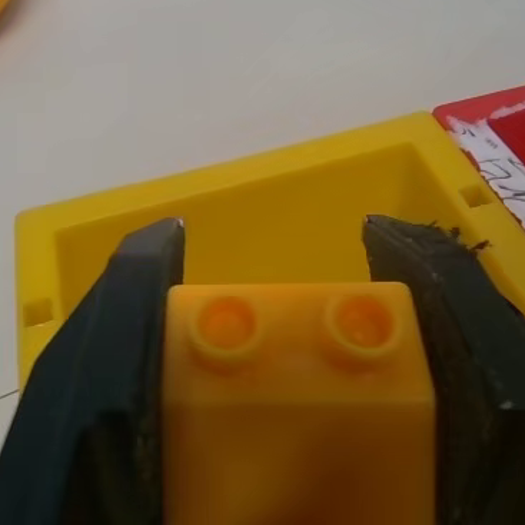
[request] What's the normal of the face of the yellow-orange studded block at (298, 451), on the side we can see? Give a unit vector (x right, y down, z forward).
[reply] x=0.06, y=0.32, z=-0.95
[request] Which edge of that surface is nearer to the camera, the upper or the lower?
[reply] upper
